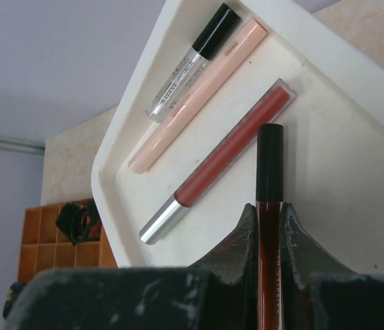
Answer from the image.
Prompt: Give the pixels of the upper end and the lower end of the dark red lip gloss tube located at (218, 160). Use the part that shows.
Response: (286, 85) and (144, 242)

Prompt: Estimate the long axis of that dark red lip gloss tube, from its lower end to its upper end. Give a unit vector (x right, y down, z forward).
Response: (0.58, -0.69, -0.44)

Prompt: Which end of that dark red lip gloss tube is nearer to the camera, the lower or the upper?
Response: the upper end

